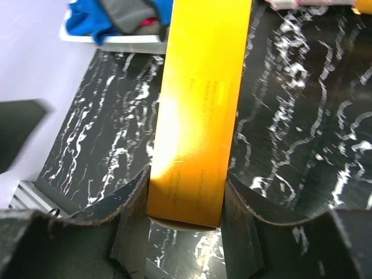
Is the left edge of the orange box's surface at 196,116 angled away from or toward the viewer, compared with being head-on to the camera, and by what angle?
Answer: 2° away.
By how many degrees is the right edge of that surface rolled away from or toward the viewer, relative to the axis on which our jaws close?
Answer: 4° toward.
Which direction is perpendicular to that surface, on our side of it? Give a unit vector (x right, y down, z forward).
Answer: x=-0.08, y=-0.01, z=-1.00
